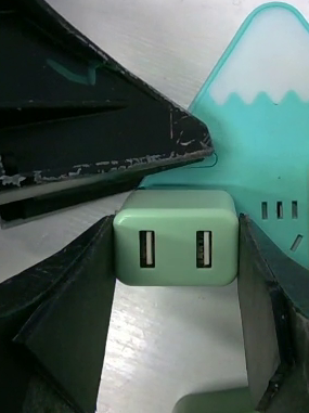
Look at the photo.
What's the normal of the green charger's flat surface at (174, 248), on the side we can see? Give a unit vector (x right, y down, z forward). (-0.12, 0.15, -0.98)
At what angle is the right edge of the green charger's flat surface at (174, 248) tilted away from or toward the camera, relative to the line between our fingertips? 1 deg toward
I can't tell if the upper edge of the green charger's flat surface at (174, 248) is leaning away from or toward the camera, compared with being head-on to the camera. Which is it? toward
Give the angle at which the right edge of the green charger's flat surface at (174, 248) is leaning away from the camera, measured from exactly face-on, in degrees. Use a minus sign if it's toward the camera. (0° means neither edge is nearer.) -4
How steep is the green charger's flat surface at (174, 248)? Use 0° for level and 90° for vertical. 12 deg
